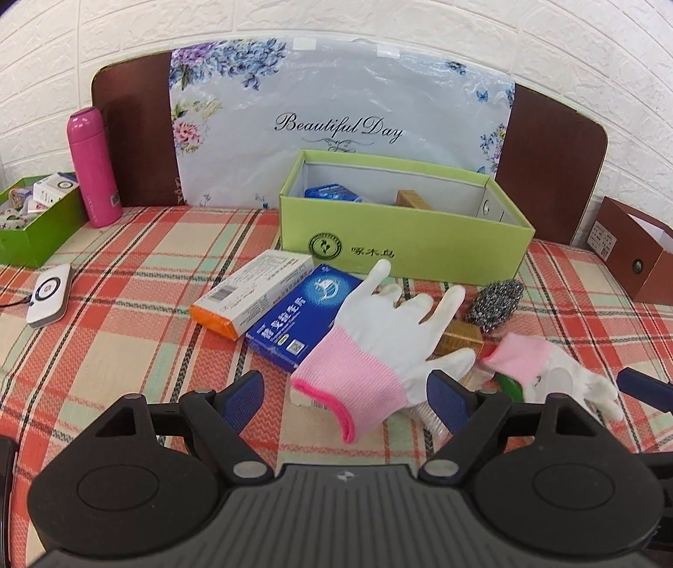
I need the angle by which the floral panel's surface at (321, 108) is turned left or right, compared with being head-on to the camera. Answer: 4 degrees left
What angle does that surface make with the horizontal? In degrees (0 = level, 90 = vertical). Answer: 88 degrees
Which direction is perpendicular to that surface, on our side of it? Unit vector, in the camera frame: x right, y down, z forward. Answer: x=-0.02, y=0.63, z=-0.78
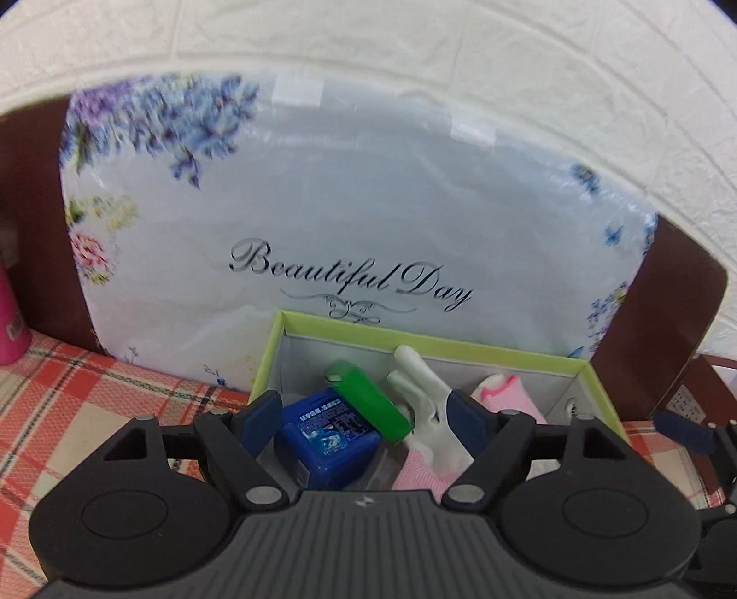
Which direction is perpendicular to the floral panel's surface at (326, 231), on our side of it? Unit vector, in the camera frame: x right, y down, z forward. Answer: x=0.02, y=0.52, z=-0.85
